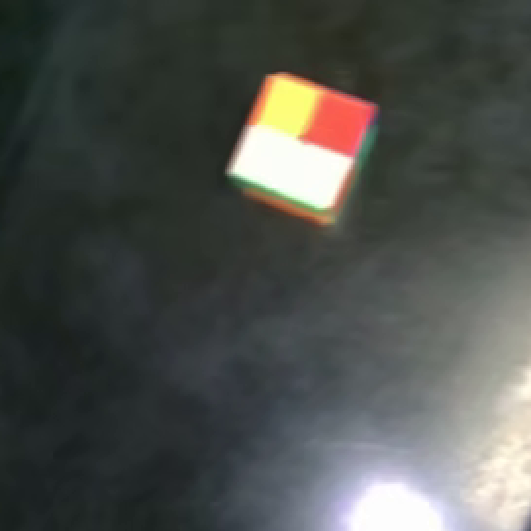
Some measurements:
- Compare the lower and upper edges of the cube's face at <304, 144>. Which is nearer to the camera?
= lower
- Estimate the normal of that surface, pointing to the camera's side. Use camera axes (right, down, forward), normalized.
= [-0.11, -0.10, -0.99]
